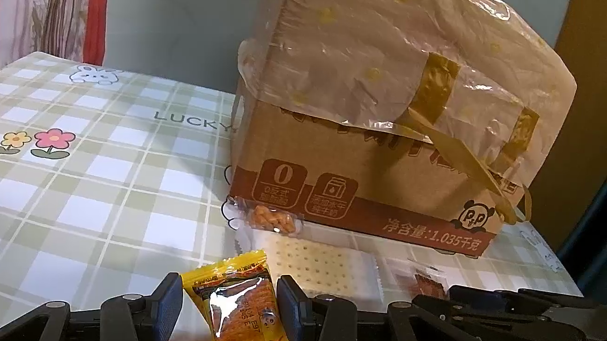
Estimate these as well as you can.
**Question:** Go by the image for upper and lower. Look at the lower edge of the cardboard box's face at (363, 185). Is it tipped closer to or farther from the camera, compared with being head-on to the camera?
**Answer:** farther

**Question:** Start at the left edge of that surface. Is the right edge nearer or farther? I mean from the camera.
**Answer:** farther

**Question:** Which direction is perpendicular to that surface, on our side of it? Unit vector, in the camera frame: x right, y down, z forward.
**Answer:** x=0.12, y=0.53, z=-0.84

